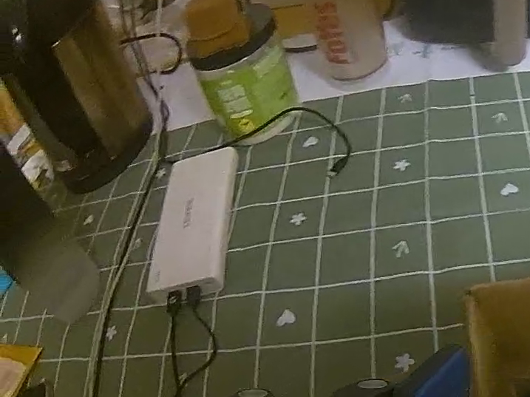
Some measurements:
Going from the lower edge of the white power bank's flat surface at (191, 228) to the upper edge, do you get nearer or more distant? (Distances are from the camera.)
More distant.

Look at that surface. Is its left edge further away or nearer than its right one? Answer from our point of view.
Further away.

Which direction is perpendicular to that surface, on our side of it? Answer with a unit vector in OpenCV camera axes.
x=-0.36, y=-0.65, z=-0.67

